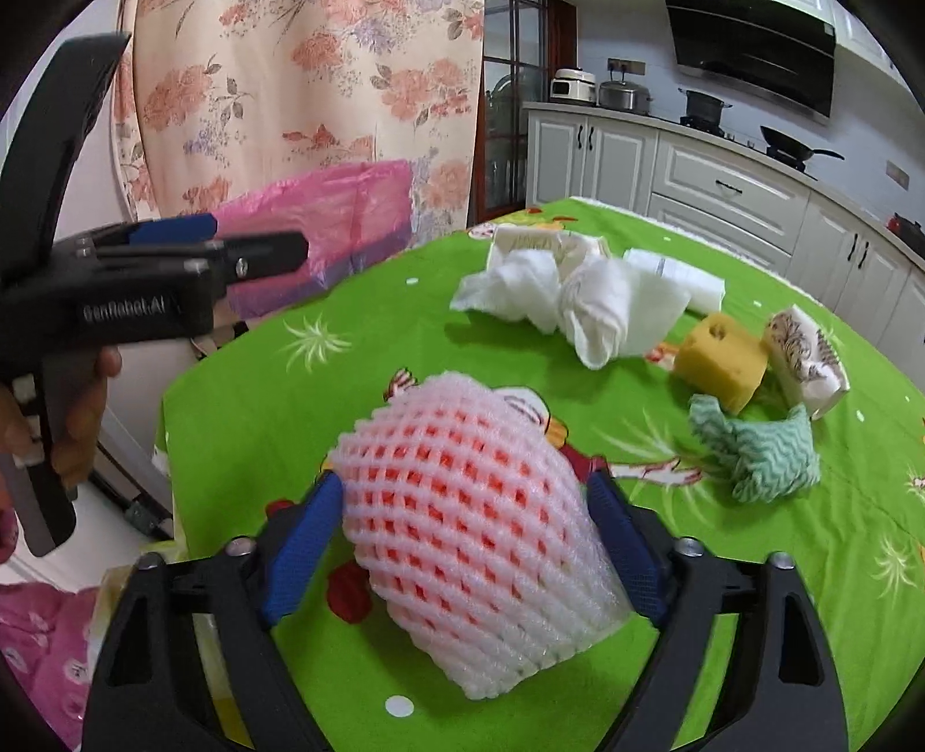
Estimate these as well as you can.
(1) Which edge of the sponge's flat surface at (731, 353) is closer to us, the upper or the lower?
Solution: the lower edge
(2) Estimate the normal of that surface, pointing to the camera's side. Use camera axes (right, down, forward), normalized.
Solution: [-0.01, -0.69, -0.72]
